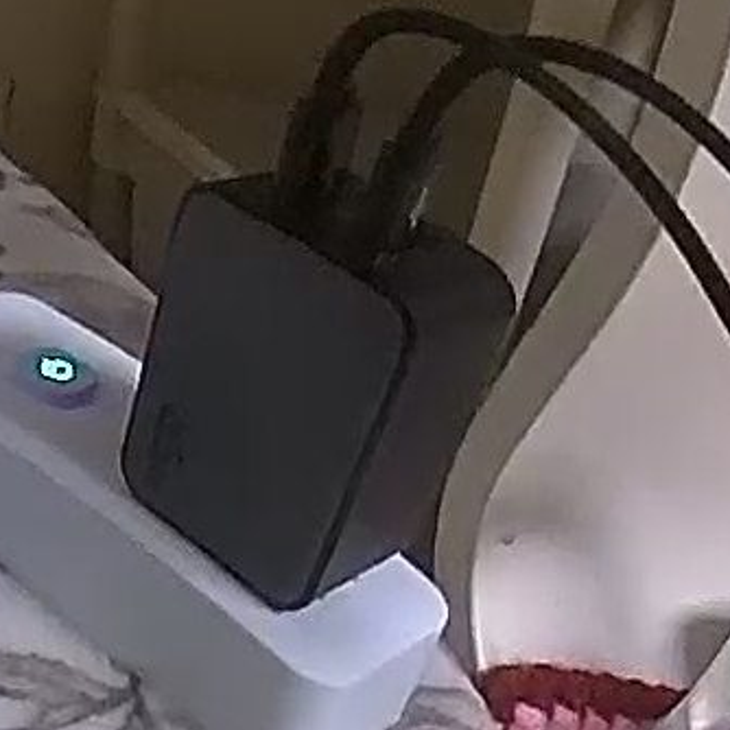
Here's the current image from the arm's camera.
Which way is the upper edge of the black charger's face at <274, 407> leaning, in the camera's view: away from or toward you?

Toward.

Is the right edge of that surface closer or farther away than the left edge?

Closer.

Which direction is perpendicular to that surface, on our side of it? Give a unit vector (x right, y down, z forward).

(-0.49, 0.27, -0.83)

